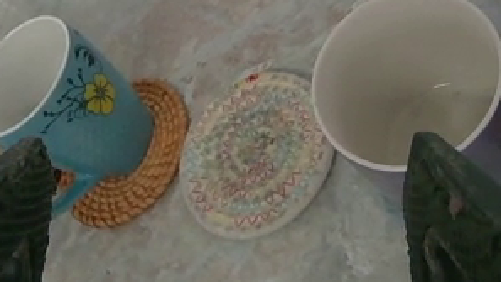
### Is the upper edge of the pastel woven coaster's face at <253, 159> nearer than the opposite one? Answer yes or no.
No

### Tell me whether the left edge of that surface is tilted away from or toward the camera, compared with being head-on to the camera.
Away

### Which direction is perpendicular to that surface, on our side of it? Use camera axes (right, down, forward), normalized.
x=-0.49, y=-0.40, z=-0.77

